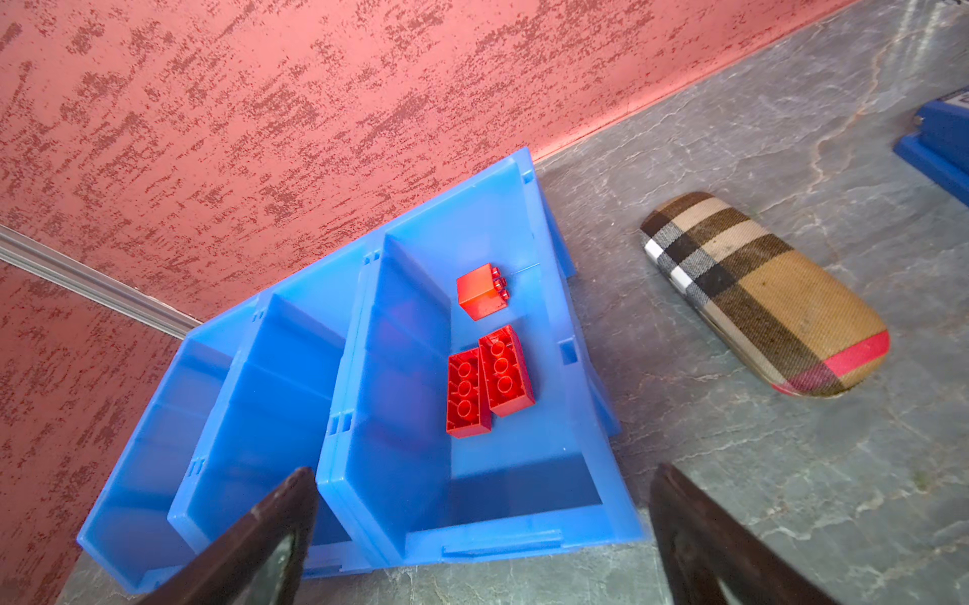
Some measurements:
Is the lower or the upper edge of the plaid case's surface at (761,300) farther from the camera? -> upper
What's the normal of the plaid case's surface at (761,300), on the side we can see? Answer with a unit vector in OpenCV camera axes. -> x=-0.63, y=-0.36, z=-0.69
